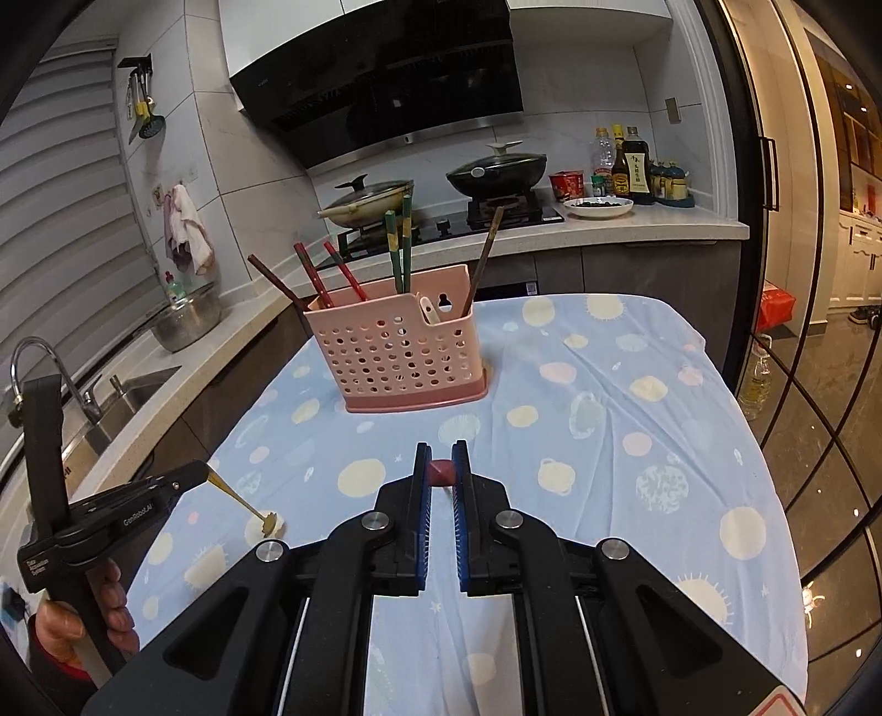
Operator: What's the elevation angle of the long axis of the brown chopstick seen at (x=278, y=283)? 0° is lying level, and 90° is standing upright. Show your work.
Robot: Ends: right (x=308, y=311); left (x=248, y=255)
Axis, left to right (right, down, forward): x=0.53, y=0.57, z=0.63
Up: x=-0.22, y=-0.83, z=-0.51
Result: 66°
